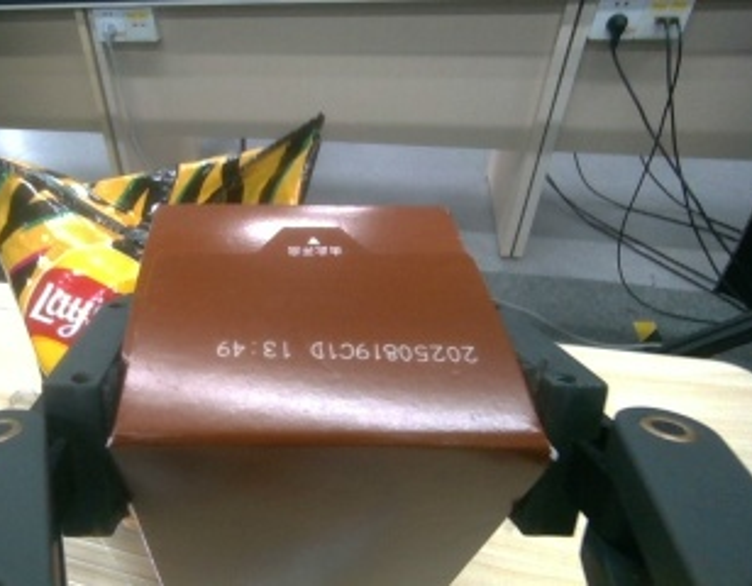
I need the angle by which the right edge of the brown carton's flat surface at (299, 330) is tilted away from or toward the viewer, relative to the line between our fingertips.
0 degrees

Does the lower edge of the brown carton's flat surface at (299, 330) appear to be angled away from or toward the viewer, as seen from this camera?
toward

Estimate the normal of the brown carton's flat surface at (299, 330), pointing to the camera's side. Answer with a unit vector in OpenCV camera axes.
(0.16, -0.71, -0.68)

